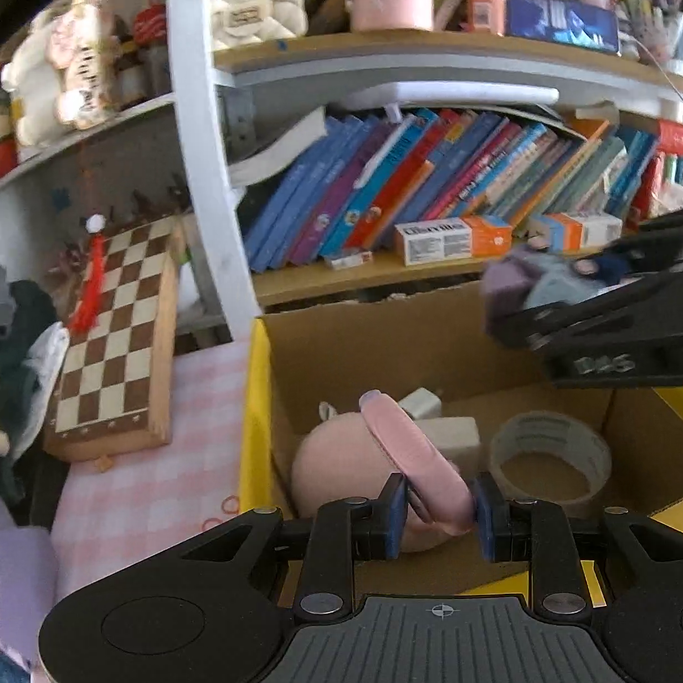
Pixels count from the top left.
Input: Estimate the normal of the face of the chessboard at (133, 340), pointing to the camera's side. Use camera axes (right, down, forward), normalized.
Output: x=-0.09, y=-0.51, z=-0.85
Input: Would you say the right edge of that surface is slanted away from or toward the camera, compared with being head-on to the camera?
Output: toward
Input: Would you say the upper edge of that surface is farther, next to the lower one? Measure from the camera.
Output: yes
